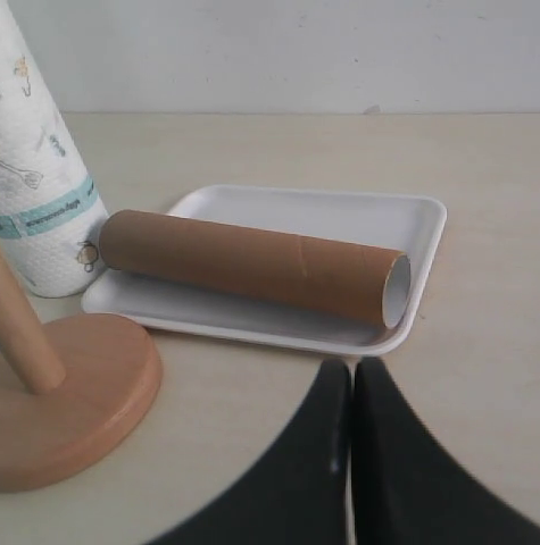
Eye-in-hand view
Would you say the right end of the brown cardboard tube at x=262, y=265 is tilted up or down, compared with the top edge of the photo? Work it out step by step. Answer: Ends: right x=407, y=296; left x=101, y=231
Result: Down.
